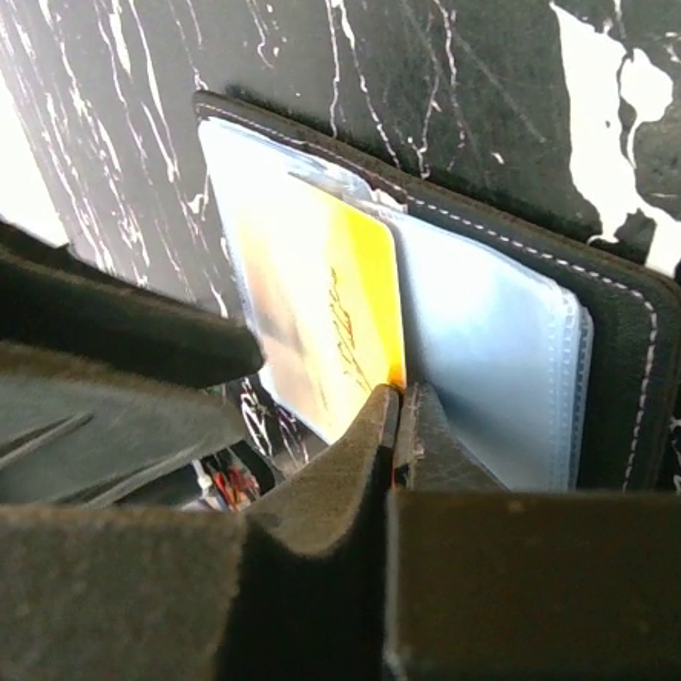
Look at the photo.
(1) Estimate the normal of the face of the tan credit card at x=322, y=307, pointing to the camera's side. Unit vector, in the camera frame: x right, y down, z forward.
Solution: x=-0.84, y=0.38, z=-0.40
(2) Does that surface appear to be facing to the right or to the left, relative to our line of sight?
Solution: To the left
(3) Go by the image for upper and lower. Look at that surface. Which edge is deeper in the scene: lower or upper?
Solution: The lower edge
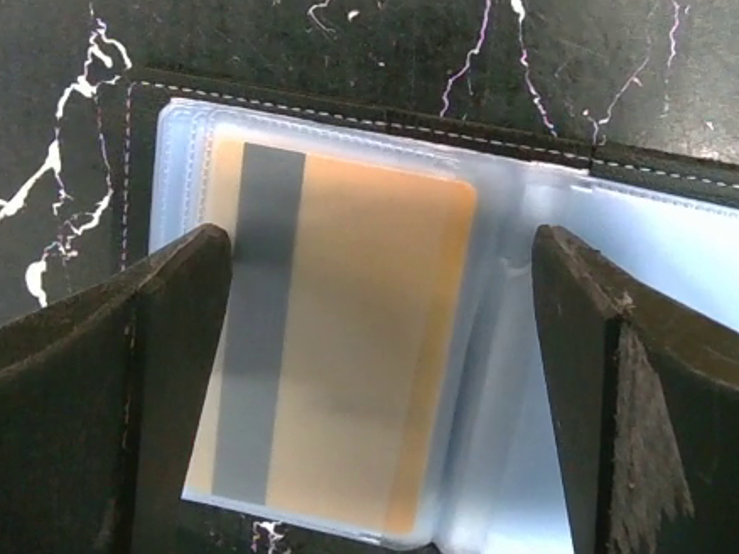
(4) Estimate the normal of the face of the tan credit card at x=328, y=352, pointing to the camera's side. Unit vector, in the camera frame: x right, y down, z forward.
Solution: x=-0.11, y=0.36, z=-0.93
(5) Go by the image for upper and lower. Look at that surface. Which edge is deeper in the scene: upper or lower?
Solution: The lower edge
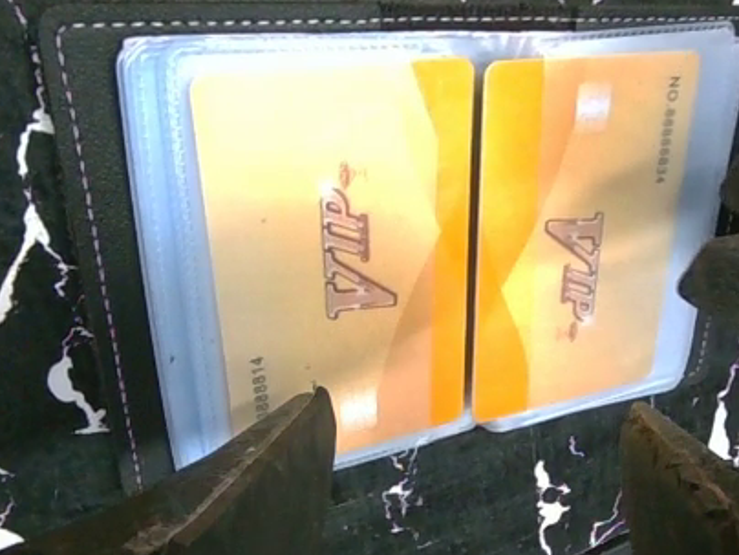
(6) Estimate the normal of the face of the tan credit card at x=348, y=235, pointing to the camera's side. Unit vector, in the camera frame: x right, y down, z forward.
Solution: x=0.33, y=0.38, z=-0.86
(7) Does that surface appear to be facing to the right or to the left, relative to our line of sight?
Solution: To the right
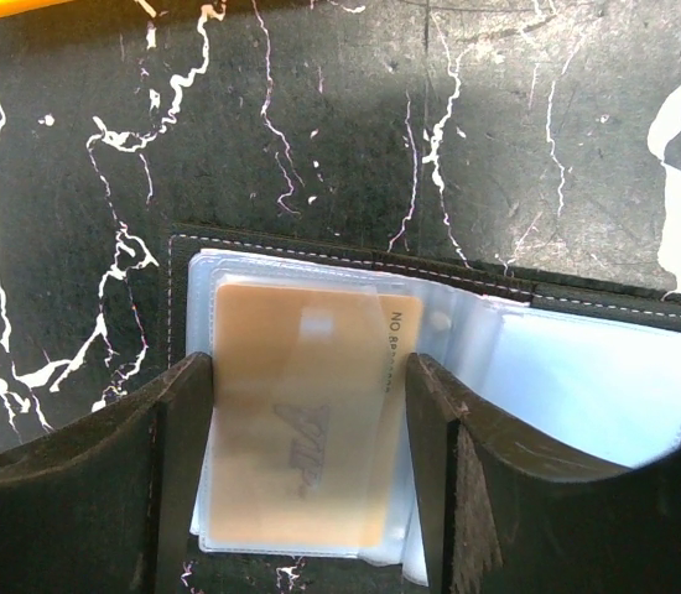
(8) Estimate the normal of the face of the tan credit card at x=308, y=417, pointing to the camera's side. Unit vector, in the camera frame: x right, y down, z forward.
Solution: x=0.05, y=0.33, z=-0.94
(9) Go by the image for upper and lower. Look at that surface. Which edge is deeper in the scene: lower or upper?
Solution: The lower edge
